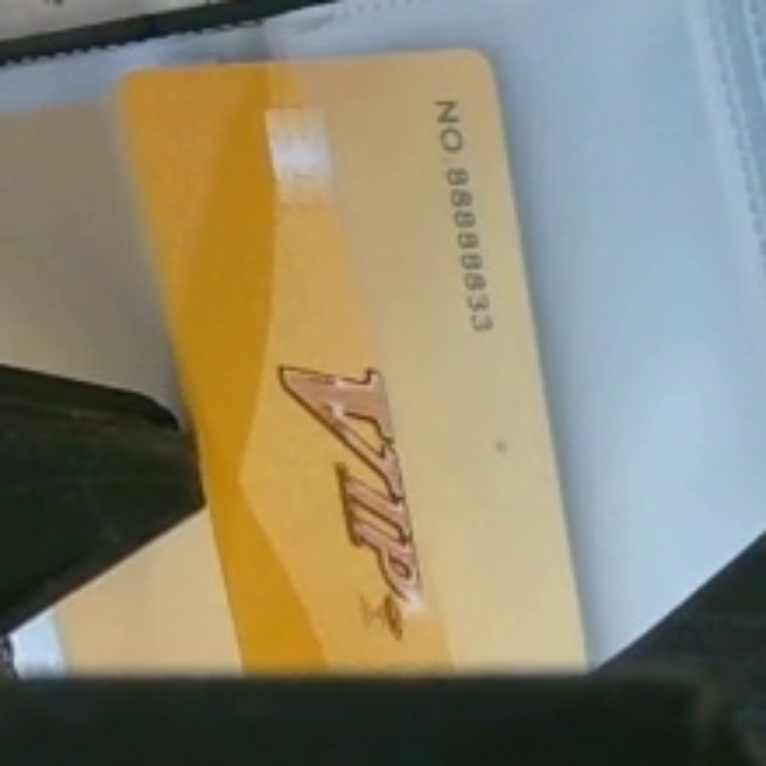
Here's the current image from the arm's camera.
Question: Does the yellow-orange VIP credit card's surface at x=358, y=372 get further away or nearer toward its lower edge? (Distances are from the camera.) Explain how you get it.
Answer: Normal (right, down, forward): (-0.65, 0.30, -0.70)
Result: Further away

